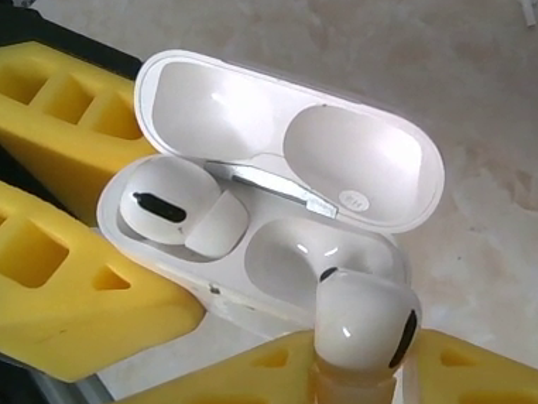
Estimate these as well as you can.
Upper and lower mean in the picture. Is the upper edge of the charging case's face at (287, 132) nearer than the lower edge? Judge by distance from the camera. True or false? true
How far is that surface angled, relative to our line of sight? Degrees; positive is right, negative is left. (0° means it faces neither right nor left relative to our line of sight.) -25
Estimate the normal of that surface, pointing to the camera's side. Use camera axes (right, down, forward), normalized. x=-0.44, y=0.36, z=-0.82
